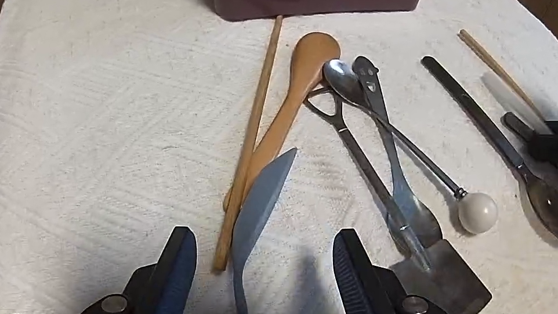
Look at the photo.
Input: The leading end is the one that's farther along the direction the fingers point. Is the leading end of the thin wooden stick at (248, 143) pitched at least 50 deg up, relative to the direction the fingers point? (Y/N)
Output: N
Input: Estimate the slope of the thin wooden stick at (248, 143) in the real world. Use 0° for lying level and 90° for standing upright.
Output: 0 deg
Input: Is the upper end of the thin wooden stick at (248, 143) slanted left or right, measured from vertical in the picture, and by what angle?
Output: 14 deg right
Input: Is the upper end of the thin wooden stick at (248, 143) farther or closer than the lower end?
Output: farther
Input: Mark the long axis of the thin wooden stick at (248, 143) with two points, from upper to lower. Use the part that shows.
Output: (280, 15) and (218, 271)
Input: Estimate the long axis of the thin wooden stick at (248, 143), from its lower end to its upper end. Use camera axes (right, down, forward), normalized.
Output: x=0.15, y=-0.82, z=0.55
